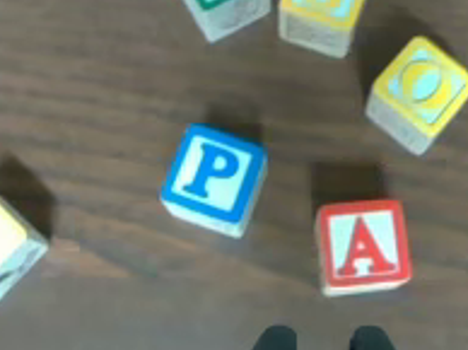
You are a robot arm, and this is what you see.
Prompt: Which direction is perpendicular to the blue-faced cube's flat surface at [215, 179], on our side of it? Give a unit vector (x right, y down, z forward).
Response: x=-0.07, y=-0.23, z=-0.97

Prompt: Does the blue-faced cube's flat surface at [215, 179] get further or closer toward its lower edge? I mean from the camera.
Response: closer

